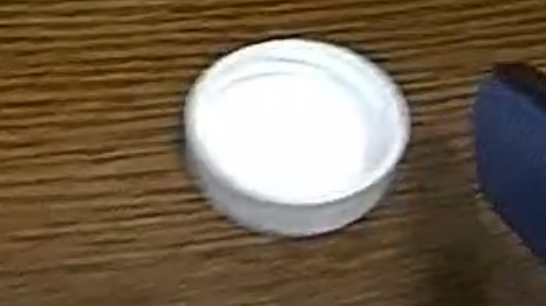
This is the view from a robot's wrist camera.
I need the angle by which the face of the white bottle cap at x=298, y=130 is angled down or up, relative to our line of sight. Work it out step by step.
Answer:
Normal (right, down, forward): (0.09, -0.59, -0.80)
Result: 38° up.
